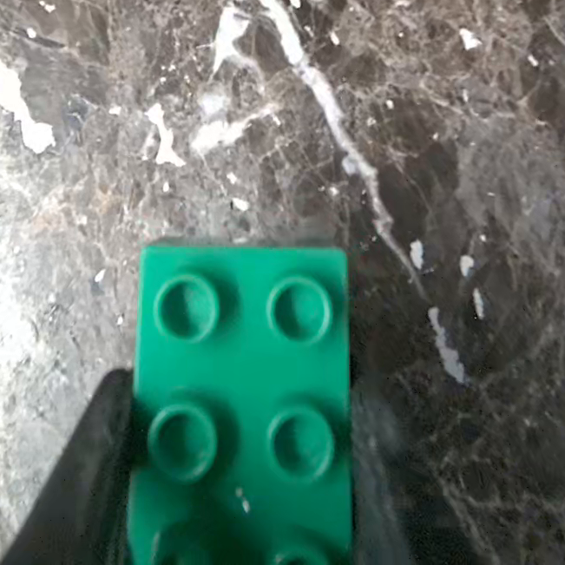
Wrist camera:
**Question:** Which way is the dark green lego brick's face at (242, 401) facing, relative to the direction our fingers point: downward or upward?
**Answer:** upward

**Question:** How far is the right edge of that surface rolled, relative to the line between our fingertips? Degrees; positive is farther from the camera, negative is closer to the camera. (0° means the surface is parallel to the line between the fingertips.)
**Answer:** -2

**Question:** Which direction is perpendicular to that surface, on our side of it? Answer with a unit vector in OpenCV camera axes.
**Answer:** [0.04, 0.05, -1.00]

